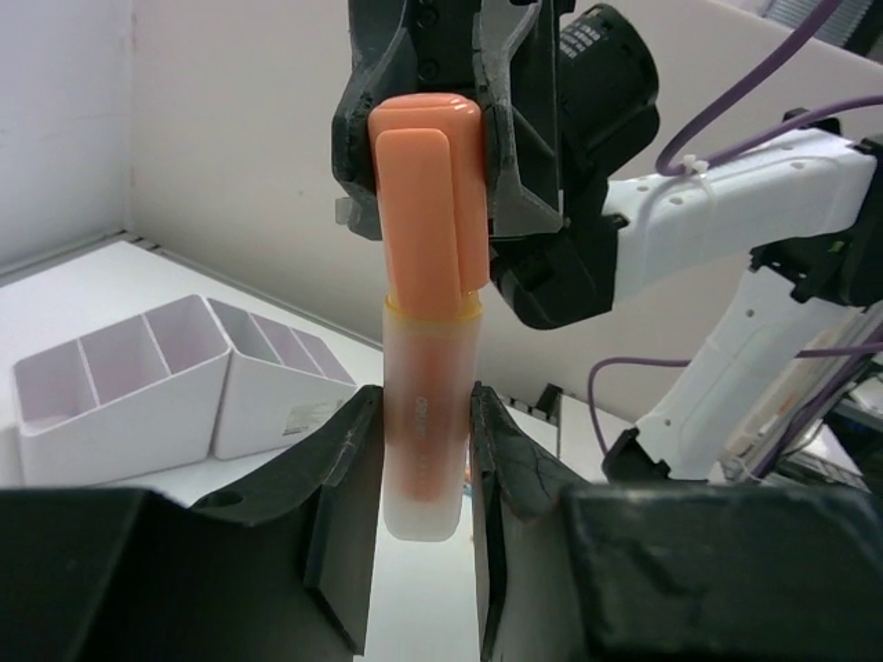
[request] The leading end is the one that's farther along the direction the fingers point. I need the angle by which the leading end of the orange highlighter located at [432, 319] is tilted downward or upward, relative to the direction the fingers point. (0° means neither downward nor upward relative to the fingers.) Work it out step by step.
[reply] Ends: upper [434, 94]; lower [431, 539]
Axis, lower to upper (right, down, forward): (0.02, -0.82, -0.57)
Fingers: (0.00, -0.77, 0.64)
Result: 75° up.
